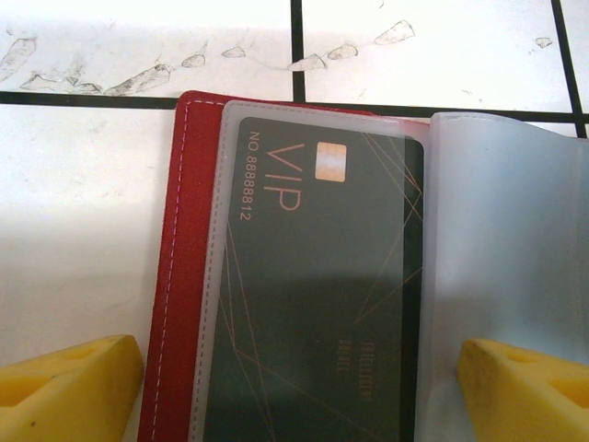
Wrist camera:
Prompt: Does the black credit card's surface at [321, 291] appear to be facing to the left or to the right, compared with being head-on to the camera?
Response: Right.

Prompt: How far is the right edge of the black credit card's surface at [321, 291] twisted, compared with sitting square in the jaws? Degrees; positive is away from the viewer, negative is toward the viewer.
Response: 8

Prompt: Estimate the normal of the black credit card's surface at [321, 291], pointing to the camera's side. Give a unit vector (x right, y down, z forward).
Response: (0.13, -0.20, -0.97)

